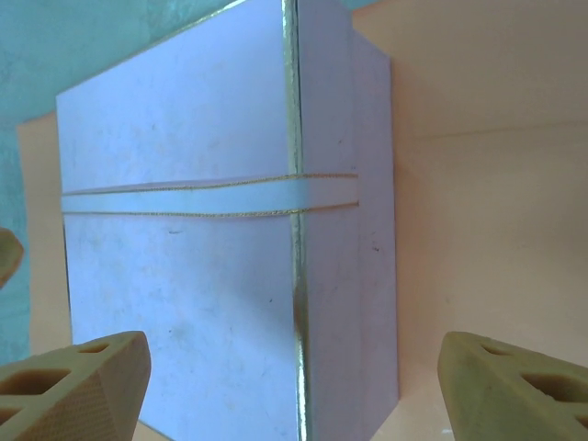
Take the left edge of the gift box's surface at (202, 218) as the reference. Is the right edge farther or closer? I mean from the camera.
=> Closer.
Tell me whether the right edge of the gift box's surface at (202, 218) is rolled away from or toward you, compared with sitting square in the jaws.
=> Toward.
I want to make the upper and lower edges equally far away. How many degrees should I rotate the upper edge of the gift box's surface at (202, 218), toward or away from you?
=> Turn it 6° away from me.
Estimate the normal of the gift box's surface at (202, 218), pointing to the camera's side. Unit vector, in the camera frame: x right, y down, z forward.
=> x=-0.59, y=0.07, z=-0.80
